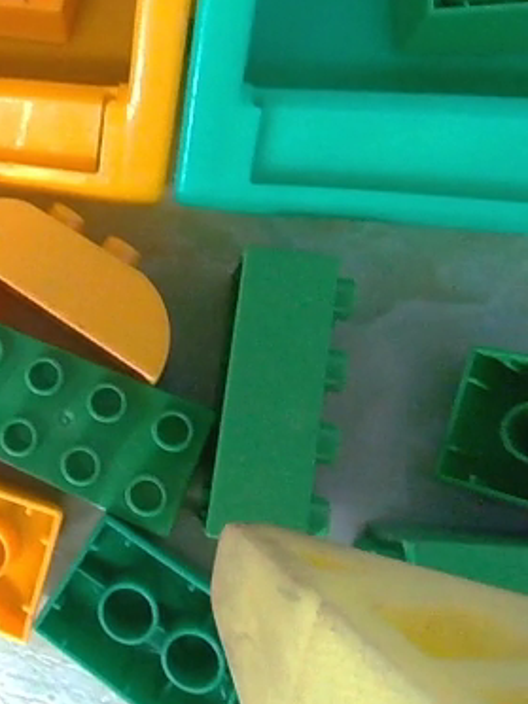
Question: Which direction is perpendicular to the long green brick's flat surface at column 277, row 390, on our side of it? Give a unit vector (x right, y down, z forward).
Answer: x=0.14, y=-0.10, z=-0.99

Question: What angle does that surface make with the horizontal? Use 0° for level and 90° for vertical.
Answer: 2 degrees

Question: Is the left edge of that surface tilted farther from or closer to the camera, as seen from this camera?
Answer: closer to the camera

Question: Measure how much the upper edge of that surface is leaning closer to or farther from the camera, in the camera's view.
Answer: 3 degrees farther from the camera

